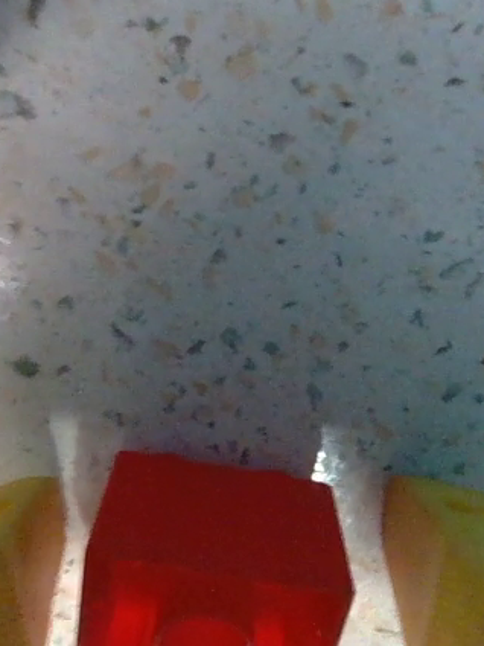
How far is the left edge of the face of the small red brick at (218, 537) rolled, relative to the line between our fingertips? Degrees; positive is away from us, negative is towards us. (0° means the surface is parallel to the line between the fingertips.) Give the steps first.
Normal (right, down, forward): [0.17, -0.91, -0.39]
Line between the fingertips: [1.00, -0.01, 0.04]
Result: -10
